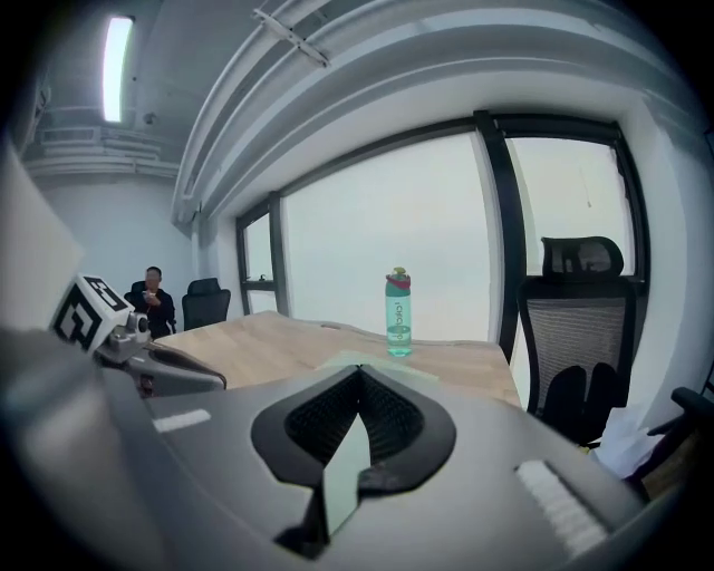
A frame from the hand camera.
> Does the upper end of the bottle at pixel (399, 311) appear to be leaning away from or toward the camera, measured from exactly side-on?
toward
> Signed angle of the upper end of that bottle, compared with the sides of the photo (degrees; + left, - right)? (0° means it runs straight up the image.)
2
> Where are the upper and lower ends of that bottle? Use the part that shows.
(397, 268) and (400, 356)
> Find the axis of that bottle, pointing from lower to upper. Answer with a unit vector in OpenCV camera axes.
x=-0.07, y=-0.99, z=-0.10
